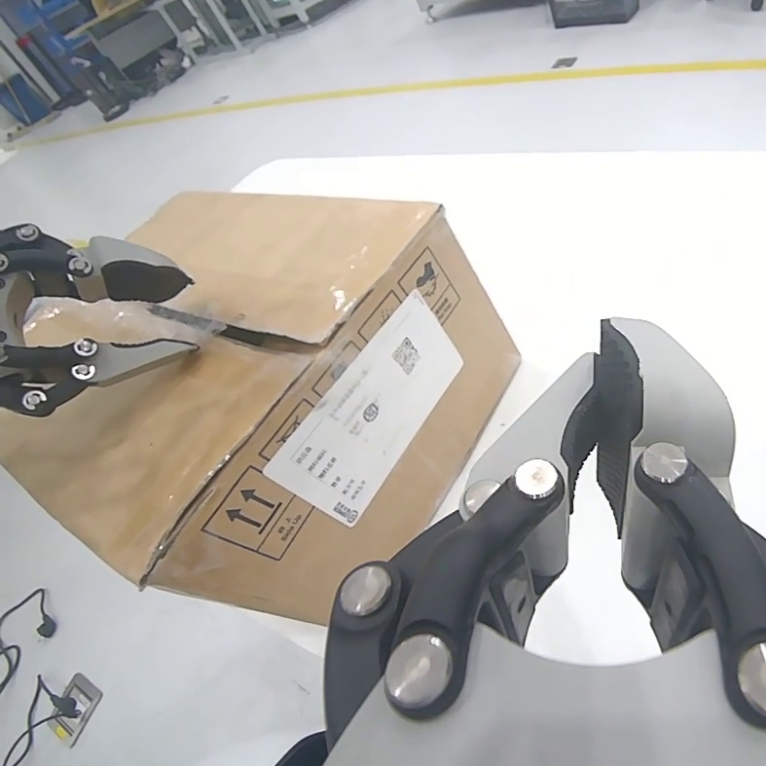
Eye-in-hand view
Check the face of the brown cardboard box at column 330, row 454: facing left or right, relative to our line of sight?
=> Right.
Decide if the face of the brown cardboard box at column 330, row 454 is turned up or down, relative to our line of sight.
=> Down.
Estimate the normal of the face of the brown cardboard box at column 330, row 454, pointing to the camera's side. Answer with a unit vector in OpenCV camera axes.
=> [0.66, 0.21, -0.72]
